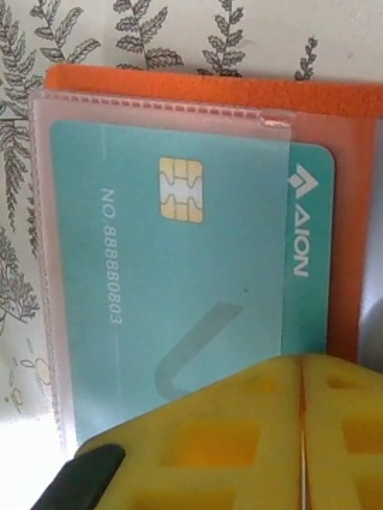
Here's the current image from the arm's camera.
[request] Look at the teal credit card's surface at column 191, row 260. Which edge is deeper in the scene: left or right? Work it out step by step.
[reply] Normal (right, down, forward): x=-0.48, y=0.39, z=-0.78
Result: left
